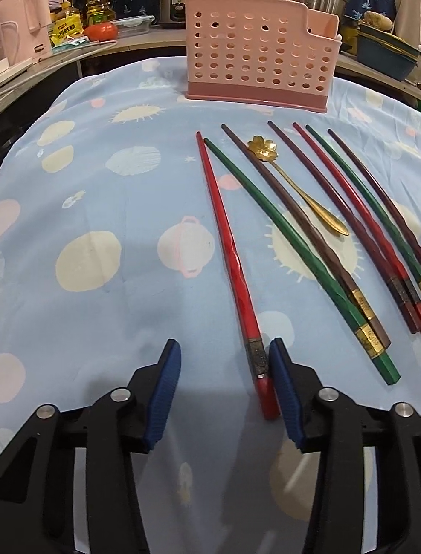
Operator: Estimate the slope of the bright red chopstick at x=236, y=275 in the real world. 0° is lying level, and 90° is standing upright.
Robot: 1°
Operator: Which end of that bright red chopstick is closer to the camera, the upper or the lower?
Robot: The lower end
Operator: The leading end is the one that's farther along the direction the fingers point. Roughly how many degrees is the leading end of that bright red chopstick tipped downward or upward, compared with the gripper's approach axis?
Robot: 44° upward
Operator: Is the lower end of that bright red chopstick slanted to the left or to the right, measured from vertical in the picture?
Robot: To the right
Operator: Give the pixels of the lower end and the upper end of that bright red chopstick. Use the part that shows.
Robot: x=271, y=419 and x=198, y=132
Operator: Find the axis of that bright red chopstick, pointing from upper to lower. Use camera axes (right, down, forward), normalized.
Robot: (0.16, 0.85, -0.51)
